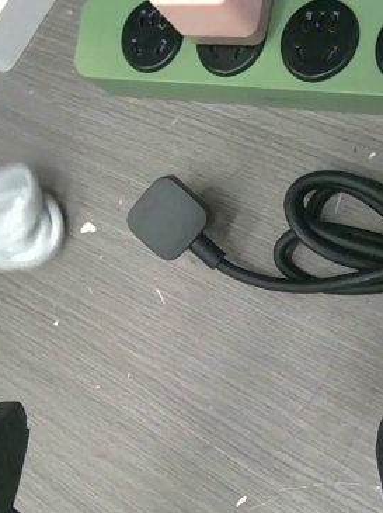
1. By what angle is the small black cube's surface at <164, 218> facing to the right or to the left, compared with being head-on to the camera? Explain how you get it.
Normal (right, down, forward): x=-0.19, y=0.14, z=-0.97
Result: to the left by 14 degrees
